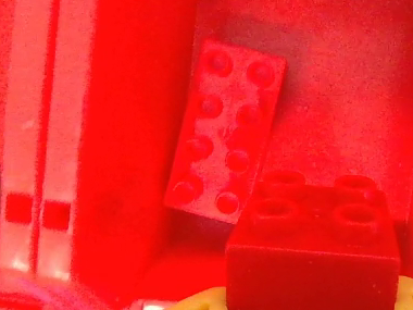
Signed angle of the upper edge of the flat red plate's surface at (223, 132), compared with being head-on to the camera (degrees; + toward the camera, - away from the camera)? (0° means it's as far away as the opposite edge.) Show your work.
Normal (right, down, forward): [-0.19, 0.07, -0.98]
Result: 1
